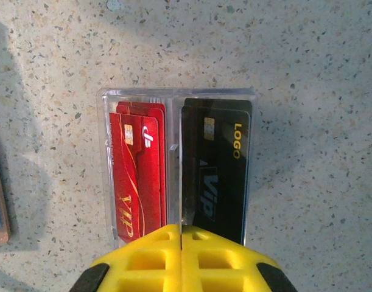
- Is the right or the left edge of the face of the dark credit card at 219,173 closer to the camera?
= Right
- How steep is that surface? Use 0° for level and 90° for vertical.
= 51 degrees
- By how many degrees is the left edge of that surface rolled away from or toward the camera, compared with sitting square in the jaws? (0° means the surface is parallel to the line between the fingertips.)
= 50 degrees away
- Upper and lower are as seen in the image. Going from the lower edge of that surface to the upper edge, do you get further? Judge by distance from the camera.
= No
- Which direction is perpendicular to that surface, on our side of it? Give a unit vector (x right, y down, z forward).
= (-0.75, 0.14, -0.64)
